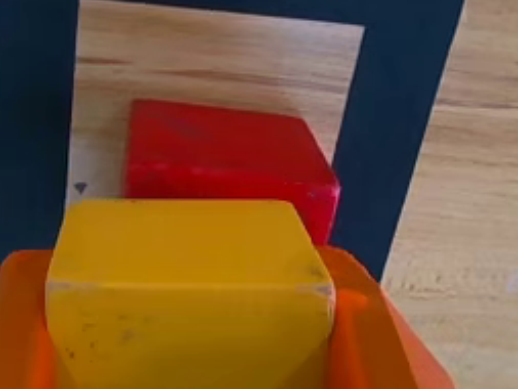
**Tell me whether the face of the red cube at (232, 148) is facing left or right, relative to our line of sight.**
right

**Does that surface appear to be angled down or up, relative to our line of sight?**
up

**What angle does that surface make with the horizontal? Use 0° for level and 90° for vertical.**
90°

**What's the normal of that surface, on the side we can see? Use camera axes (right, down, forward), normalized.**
[0.16, -0.90, -0.39]

